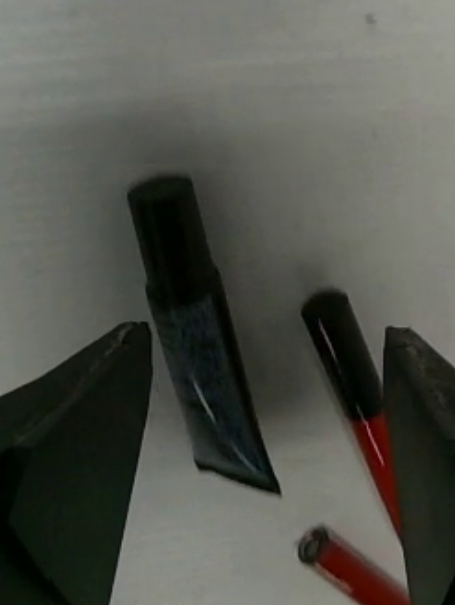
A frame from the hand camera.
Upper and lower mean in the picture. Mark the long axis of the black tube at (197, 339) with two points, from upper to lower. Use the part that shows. (151, 178) and (246, 504)
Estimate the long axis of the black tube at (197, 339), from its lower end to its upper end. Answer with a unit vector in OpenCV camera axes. x=-0.22, y=-0.84, z=-0.50
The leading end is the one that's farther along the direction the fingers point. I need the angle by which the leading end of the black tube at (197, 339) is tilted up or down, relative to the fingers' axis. up by 67°
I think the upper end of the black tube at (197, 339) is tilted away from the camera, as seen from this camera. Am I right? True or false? false
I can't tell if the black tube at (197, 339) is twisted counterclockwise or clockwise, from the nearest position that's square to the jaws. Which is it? counterclockwise
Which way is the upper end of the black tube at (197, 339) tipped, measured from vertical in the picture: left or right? left
